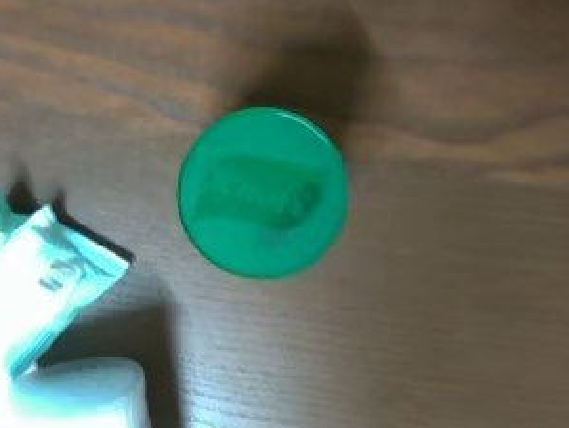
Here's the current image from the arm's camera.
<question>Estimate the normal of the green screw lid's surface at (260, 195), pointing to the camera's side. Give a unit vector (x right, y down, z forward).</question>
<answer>[0.03, 0.16, -0.99]</answer>
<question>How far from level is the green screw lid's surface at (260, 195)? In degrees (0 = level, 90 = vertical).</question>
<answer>4 degrees</answer>
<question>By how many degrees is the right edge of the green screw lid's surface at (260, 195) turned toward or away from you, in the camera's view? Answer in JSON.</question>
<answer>{"direction": "none", "degrees": 0}</answer>
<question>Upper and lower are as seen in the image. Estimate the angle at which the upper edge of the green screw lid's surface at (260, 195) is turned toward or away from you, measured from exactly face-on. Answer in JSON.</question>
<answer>{"direction": "toward", "degrees": 7}</answer>
